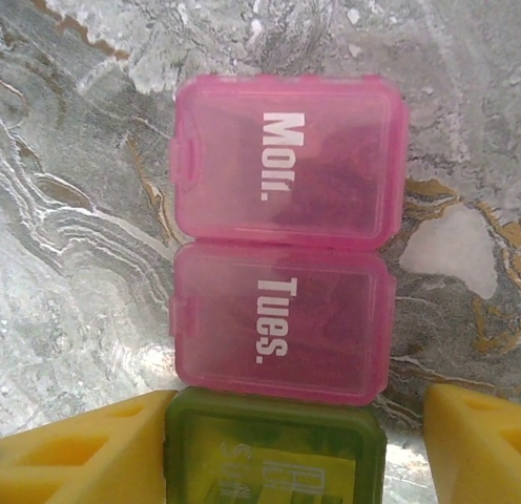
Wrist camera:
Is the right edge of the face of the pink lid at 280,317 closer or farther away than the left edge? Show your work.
Normal (right, down, forward): [-0.22, 0.12, -0.97]
Result: Closer

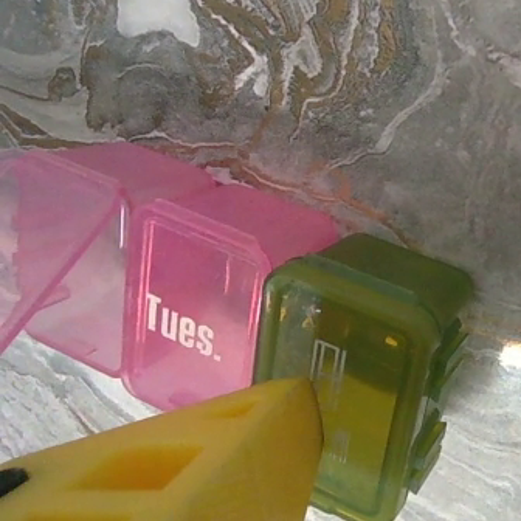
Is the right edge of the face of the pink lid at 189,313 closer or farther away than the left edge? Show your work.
Normal (right, down, forward): [-0.59, 0.31, -0.75]
Result: Closer

